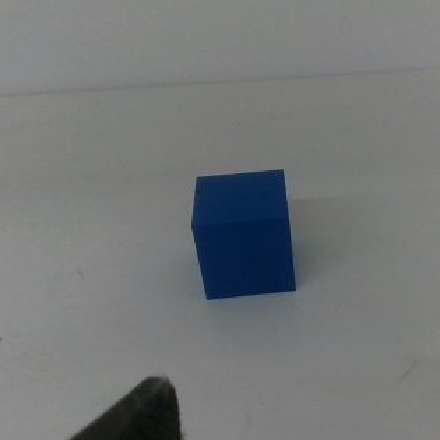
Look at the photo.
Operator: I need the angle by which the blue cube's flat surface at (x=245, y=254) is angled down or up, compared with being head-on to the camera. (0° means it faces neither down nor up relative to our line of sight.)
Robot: down by 38 deg
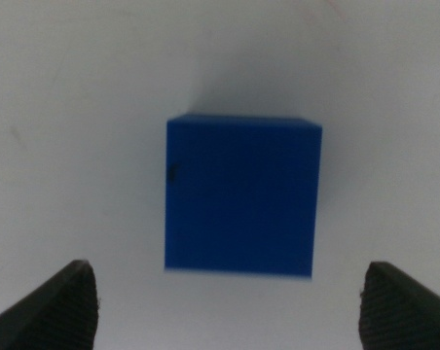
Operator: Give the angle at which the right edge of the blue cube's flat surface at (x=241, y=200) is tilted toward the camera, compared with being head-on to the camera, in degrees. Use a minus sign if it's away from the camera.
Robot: 0
